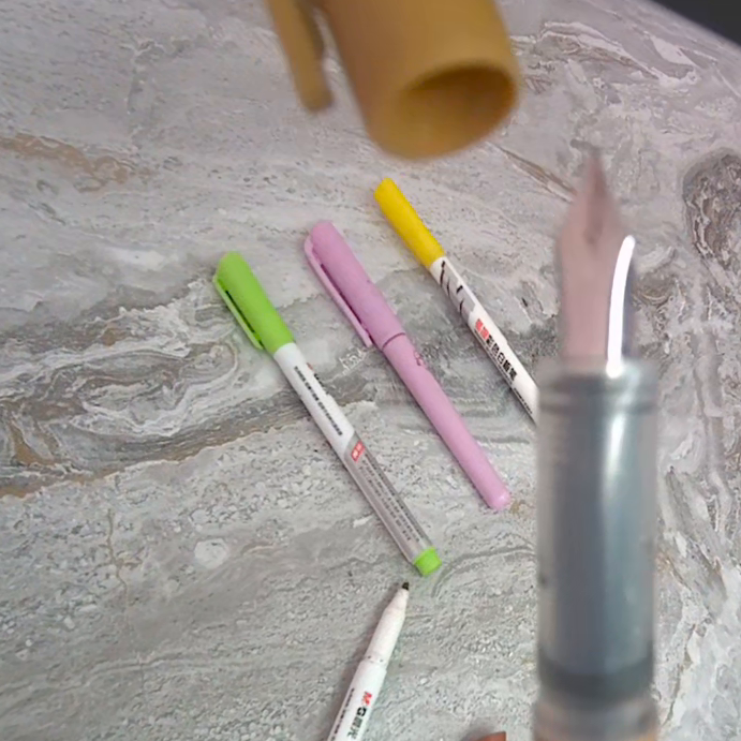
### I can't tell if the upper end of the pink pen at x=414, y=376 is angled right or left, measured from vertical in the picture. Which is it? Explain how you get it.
Ends: upper x=311, y=229; lower x=506, y=507
Result: Left

